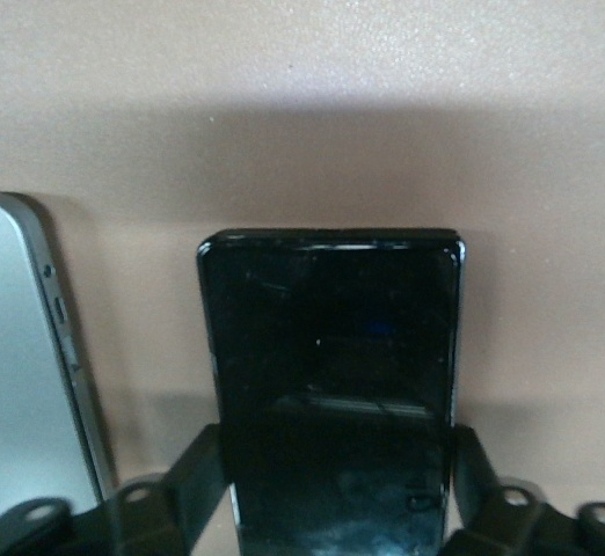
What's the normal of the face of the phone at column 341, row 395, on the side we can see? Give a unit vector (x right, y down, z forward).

[-0.20, 0.31, -0.93]

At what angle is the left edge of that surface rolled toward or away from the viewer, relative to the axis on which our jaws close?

3° away

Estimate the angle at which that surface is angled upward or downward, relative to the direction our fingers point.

12° down

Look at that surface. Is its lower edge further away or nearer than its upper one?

Further away

